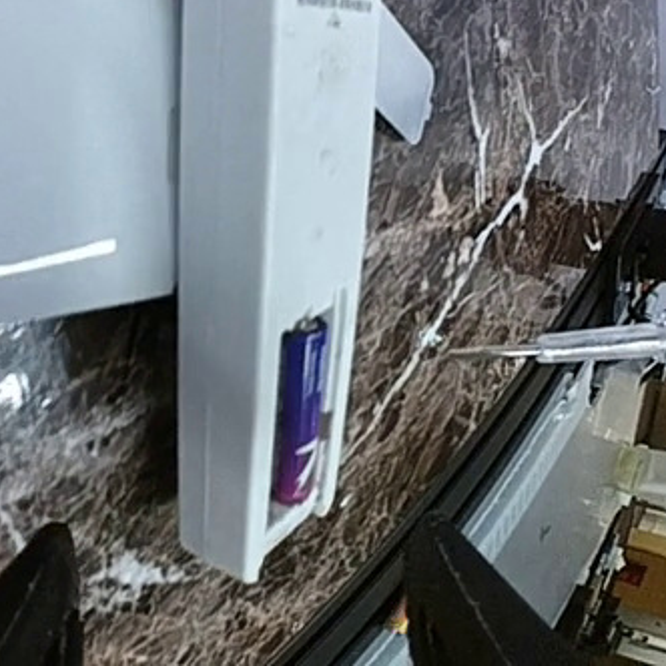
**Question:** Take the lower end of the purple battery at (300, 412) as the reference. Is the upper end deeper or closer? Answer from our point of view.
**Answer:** Closer

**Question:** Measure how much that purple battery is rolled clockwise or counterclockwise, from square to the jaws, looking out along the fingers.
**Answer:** 3° clockwise

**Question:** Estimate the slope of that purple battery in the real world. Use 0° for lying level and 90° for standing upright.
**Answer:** 6°

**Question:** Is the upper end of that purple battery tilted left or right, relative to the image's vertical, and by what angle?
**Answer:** 6° right

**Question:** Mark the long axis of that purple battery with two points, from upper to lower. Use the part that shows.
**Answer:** (309, 314) and (289, 508)

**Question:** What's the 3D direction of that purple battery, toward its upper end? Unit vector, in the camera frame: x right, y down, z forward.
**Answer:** x=0.09, y=-0.89, z=-0.45

